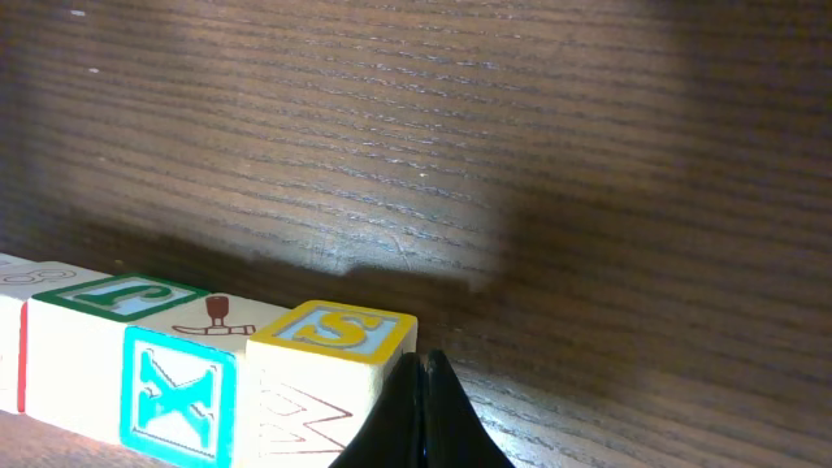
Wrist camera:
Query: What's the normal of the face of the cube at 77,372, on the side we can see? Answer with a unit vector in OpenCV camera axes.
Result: [-0.24, 0.07, -0.97]
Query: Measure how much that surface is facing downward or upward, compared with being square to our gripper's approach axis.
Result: upward by 20°
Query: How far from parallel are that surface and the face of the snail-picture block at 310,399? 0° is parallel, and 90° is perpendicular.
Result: 2°
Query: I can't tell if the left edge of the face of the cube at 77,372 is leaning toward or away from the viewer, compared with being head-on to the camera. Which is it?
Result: away from the viewer
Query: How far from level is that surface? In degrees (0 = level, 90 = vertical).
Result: 1°
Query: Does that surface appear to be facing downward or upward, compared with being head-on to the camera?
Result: downward
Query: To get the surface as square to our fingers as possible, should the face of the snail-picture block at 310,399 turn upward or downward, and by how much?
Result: turn it downward by 19°
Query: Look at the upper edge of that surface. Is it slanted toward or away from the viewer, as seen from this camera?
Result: toward the viewer
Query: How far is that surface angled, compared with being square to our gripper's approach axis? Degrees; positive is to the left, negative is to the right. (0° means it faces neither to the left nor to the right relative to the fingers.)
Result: 14
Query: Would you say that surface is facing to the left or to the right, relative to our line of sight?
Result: to the left
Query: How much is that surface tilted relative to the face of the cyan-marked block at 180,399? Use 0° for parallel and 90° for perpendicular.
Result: 1°
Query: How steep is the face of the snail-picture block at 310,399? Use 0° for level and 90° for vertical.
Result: 1°
